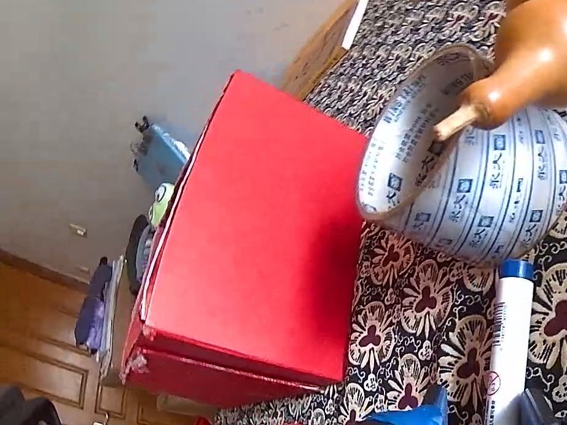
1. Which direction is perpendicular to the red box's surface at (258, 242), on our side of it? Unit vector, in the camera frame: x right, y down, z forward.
(0.41, -0.39, -0.82)
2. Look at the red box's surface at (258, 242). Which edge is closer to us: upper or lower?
The lower edge
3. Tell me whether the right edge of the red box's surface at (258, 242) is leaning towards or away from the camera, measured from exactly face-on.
Away from the camera
